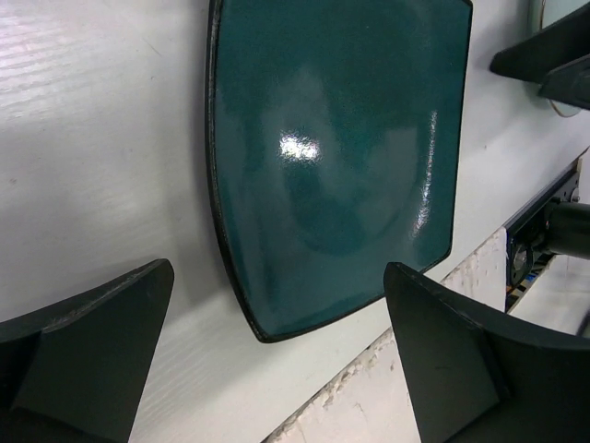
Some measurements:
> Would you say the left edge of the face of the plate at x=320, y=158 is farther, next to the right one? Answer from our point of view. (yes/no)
no
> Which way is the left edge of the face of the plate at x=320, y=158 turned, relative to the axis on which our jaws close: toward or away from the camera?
toward
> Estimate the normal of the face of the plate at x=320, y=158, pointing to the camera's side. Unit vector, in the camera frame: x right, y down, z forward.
(0.62, 0.17, -0.76)
